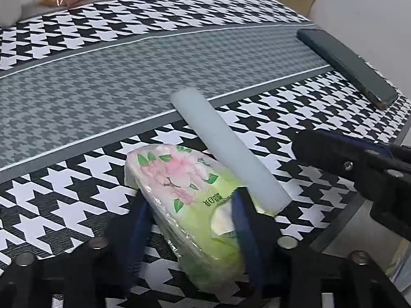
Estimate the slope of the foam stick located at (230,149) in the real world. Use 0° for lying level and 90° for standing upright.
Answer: 1°
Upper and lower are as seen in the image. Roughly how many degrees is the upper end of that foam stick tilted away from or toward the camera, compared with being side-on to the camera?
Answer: 24° away
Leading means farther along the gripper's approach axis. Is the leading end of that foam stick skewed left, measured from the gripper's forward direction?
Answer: yes
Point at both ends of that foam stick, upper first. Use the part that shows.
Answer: (177,89) and (282,209)
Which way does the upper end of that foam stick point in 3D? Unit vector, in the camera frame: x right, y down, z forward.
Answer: (-0.57, -0.71, 0.42)
